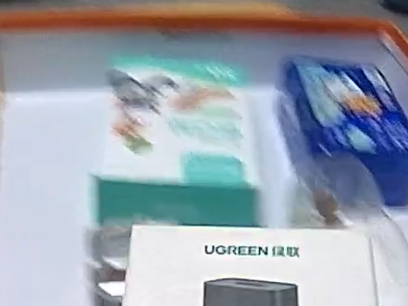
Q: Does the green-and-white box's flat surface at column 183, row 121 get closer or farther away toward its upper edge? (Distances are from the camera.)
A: Farther away.
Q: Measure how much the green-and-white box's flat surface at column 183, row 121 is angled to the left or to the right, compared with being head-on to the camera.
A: Right by 9°.
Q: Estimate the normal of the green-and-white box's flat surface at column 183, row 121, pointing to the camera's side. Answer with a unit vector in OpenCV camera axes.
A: (0.10, -0.79, -0.61)
